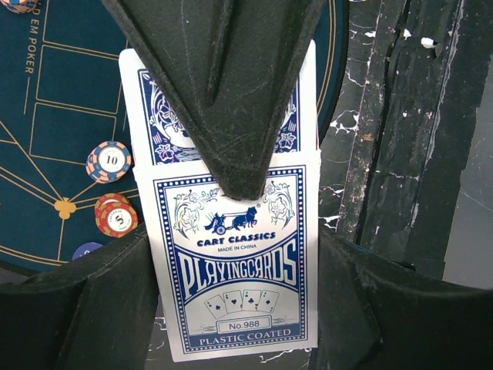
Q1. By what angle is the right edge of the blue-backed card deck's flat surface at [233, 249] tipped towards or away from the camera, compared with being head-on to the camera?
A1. 2 deg away.

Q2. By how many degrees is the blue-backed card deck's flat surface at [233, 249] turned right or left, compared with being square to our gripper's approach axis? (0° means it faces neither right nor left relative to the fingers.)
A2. 3 deg right.

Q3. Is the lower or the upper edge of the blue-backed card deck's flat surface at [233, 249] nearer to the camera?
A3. Upper.

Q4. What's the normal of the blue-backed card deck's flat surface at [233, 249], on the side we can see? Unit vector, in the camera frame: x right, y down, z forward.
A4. (0.07, 0.29, -0.95)

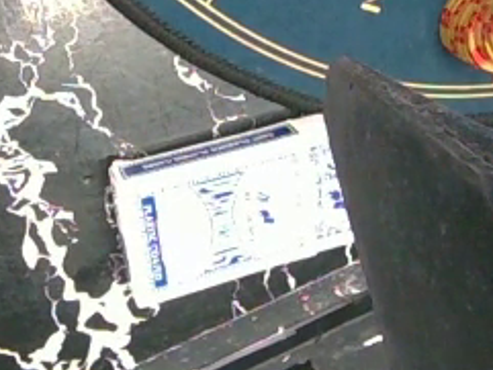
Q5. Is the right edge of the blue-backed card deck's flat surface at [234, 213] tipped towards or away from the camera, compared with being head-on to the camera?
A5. Away.

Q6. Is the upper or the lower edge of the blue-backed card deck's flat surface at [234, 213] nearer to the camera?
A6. Upper.

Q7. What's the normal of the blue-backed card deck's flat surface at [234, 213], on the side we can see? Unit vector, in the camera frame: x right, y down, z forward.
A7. (0.39, 0.44, -0.81)

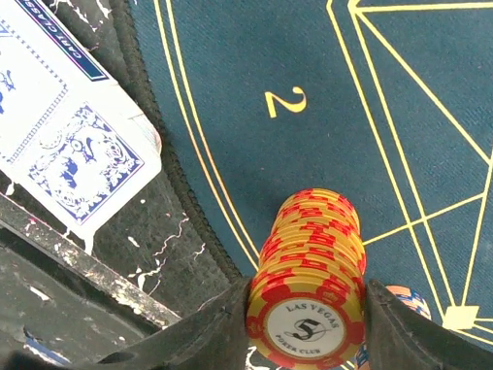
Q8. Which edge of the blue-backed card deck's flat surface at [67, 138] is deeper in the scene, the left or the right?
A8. Left.

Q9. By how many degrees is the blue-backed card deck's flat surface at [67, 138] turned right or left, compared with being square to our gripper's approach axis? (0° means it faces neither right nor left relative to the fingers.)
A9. 7 deg left.

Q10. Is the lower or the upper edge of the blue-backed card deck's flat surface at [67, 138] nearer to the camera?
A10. Upper.

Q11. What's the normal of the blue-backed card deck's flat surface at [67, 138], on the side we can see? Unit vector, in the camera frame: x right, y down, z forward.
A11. (-0.27, 0.37, -0.89)

